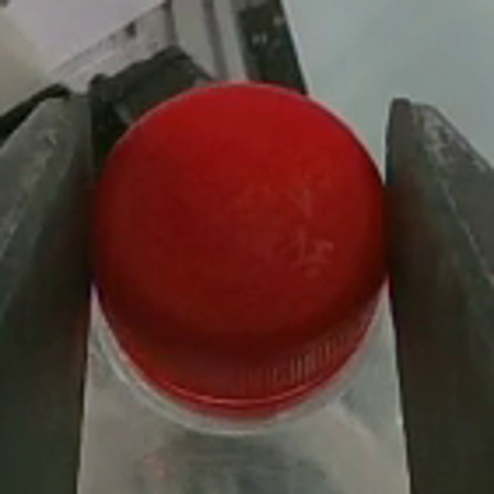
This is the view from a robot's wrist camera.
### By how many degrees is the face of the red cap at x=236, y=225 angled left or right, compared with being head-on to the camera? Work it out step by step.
Normal (right, down, forward): (0.01, -0.25, -0.97)
Result: 0 degrees

